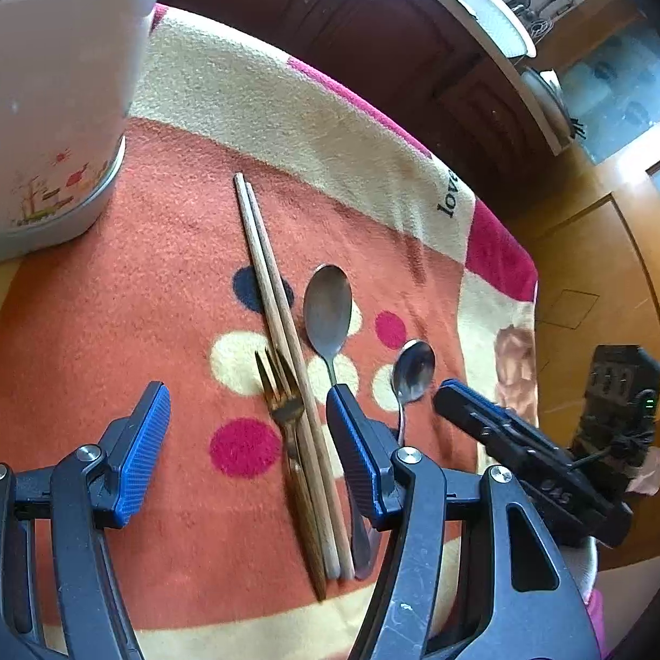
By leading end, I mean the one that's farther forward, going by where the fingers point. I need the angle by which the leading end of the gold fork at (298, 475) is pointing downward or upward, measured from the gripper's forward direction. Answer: 61° up
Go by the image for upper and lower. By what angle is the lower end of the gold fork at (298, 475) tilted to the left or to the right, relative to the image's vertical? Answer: 11° right
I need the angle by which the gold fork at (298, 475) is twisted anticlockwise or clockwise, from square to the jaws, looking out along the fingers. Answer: 13° anticlockwise
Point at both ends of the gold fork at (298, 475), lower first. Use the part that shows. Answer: (320, 600) and (272, 347)
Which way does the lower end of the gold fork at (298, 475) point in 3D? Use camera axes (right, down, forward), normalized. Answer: x=0.23, y=0.96, z=-0.13
